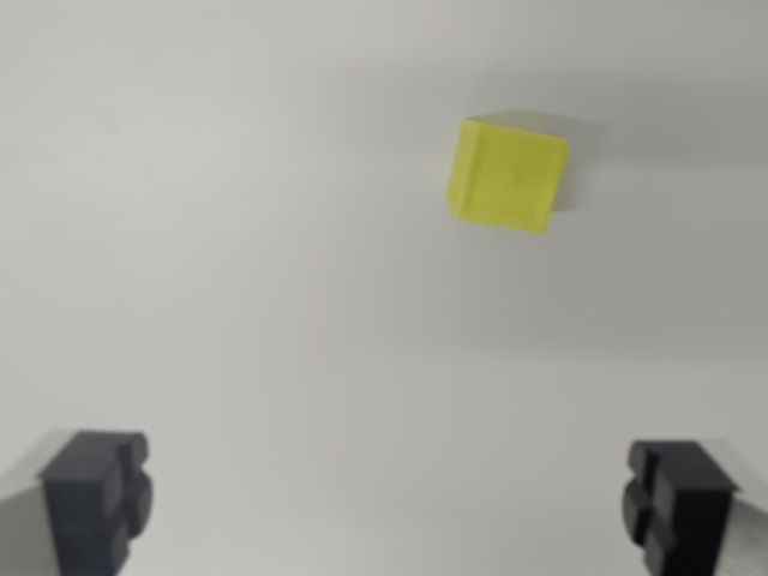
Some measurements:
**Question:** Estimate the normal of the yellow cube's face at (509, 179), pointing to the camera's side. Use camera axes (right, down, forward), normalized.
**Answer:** [0.06, 0.29, -0.95]

